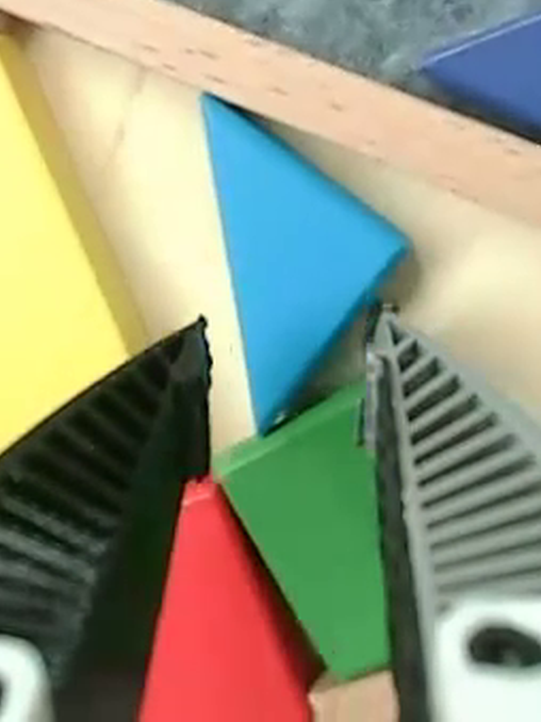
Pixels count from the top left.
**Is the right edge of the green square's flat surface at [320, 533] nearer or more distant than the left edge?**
Nearer.

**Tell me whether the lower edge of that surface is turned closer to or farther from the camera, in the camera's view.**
Farther from the camera.

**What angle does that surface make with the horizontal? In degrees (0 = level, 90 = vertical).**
1 deg.

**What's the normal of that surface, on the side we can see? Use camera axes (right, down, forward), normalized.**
[-0.24, 0.27, -0.93]

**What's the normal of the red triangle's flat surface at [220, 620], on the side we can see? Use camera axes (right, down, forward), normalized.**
[-0.23, 0.27, -0.93]

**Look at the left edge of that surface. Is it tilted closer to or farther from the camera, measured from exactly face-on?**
Farther from the camera.

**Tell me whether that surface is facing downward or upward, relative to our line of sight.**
Downward.

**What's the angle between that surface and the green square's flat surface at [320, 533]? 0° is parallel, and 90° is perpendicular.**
1 deg.

